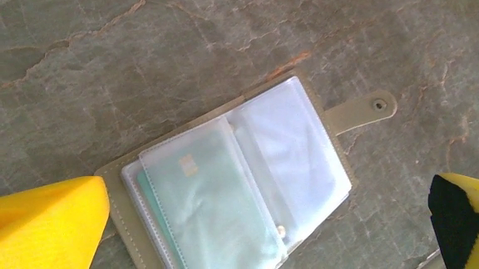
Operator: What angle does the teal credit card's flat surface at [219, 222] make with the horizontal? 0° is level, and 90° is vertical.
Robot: 4 deg.
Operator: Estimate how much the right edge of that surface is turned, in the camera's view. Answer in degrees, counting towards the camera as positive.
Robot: -28
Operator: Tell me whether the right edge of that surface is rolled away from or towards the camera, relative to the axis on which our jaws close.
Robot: Away.
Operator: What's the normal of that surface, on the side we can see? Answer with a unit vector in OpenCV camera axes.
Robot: [0.52, -0.15, -0.84]
